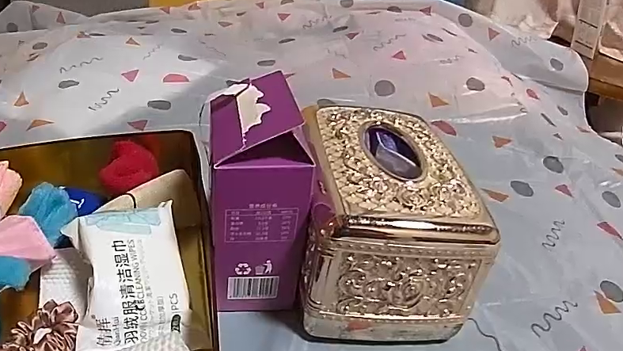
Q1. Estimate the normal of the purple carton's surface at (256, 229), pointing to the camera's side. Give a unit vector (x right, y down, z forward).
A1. [0.23, 0.50, -0.84]

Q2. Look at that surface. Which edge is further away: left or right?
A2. right

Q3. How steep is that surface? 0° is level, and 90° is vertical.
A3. 87°

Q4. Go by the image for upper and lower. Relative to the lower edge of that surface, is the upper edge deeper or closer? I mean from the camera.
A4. closer

